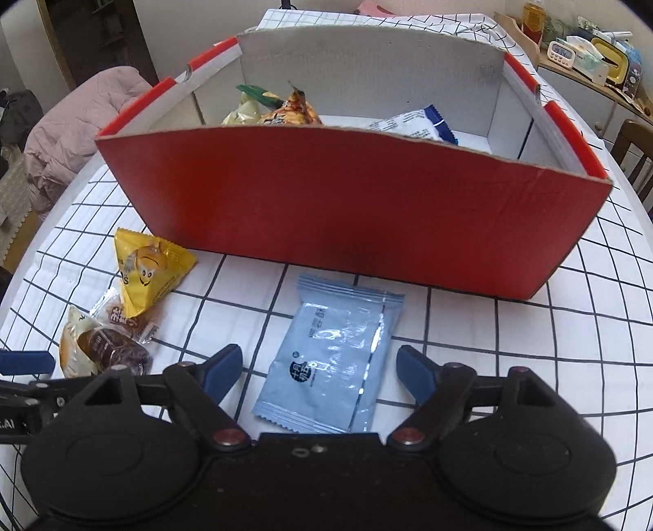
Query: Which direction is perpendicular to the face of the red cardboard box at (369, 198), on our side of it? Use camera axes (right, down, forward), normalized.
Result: (-0.22, 0.85, -0.47)
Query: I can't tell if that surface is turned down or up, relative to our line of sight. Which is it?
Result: down
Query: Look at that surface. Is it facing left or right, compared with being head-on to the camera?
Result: left
